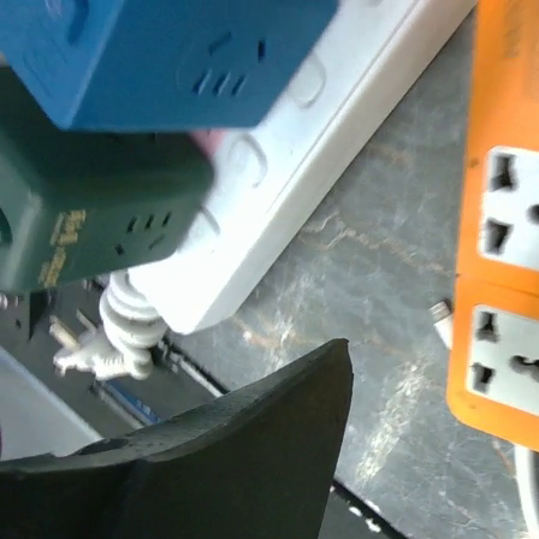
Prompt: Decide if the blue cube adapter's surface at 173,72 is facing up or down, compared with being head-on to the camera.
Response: down

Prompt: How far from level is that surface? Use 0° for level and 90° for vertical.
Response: 89 degrees

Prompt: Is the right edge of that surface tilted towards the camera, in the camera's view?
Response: no

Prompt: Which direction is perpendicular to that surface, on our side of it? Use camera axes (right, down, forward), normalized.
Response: [0.53, 0.79, -0.31]

